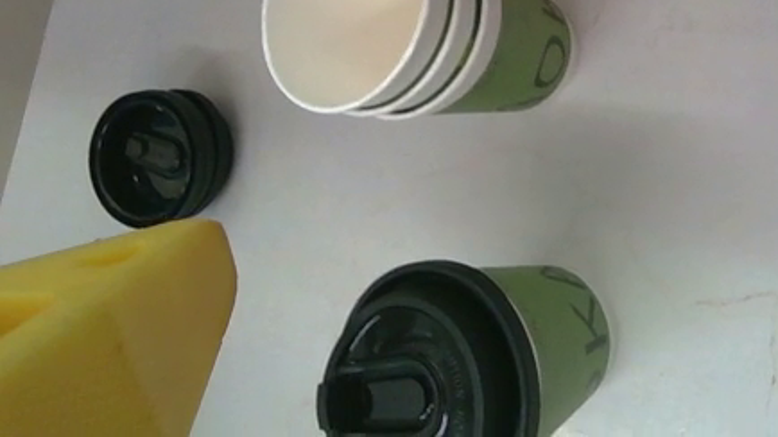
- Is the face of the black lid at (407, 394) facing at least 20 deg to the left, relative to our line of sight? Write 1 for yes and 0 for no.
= 1
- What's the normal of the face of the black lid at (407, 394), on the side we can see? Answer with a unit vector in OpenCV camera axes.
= [-0.62, -0.06, -0.78]
